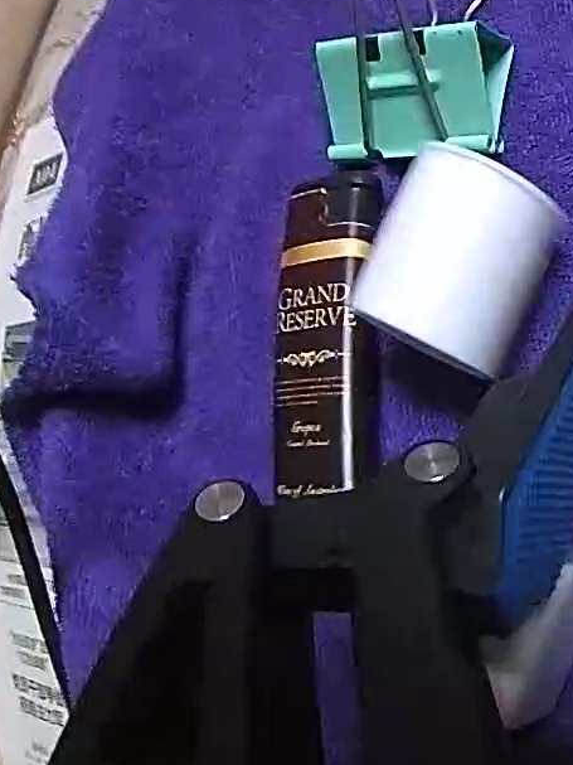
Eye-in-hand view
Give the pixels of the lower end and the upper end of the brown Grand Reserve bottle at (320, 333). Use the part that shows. (330, 502) and (327, 164)
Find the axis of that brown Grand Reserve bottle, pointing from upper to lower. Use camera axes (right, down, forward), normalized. [-0.03, 0.96, -0.28]
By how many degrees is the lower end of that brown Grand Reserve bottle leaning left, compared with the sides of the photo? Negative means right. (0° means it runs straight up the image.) 0
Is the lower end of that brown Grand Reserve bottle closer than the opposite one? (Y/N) Y
